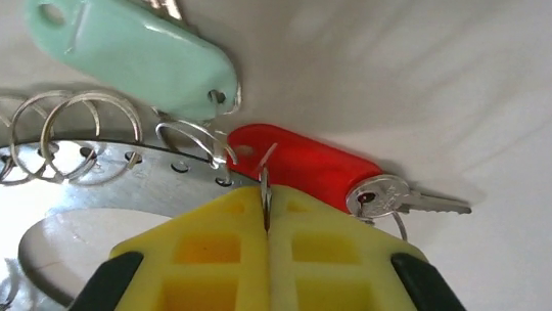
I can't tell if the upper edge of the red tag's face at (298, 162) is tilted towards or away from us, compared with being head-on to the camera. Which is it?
Towards us.

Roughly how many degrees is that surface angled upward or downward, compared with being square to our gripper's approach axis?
4° downward.

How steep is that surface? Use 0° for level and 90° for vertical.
3°.

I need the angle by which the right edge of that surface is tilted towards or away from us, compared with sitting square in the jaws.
1° away from us.

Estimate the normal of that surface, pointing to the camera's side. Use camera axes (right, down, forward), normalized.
[0.03, 0.69, -0.72]

